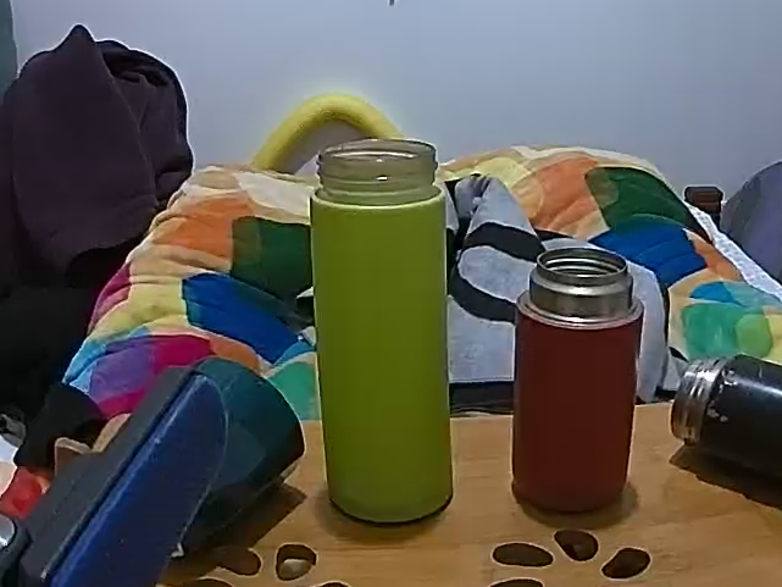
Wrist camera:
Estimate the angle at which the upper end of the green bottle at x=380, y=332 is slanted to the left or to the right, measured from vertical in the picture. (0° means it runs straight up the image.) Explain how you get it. Ends: upper x=379, y=140; lower x=388, y=522
Result: 1° left
